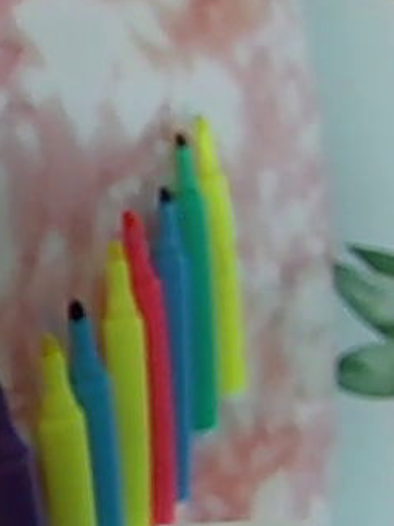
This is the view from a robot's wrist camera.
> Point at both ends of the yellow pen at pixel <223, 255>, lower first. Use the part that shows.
<234, 394> and <203, 117>
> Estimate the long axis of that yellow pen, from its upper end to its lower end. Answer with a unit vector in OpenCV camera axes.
(0.13, 0.98, 0.12)
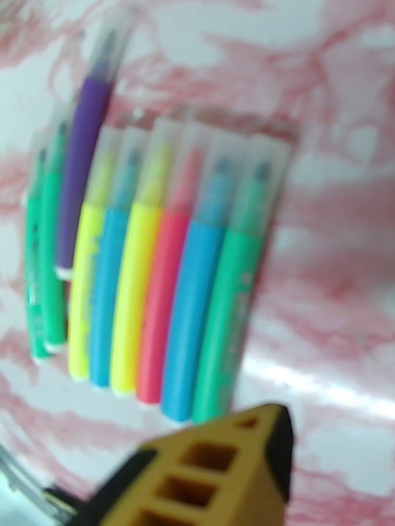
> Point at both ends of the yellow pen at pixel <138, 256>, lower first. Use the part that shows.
<124, 394> and <170, 120>
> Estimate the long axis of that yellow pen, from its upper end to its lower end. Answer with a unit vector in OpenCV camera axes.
(-0.22, 0.94, 0.27)
